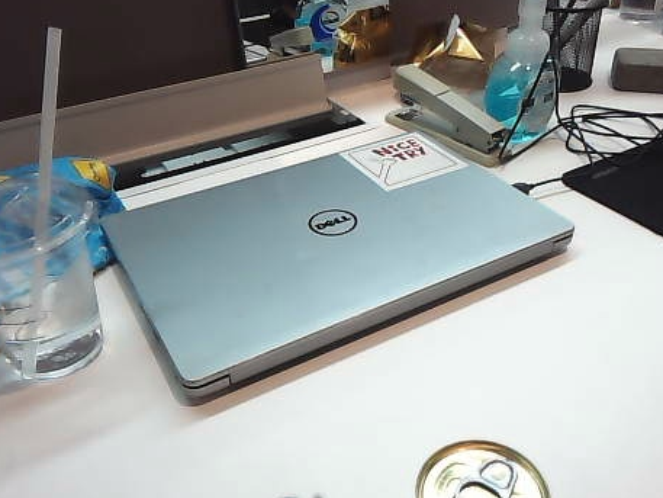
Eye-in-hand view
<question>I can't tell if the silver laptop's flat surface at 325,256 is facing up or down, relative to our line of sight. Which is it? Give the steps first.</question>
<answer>Normal (right, down, forward): (-0.05, -0.82, -0.57)
Result: Up.</answer>
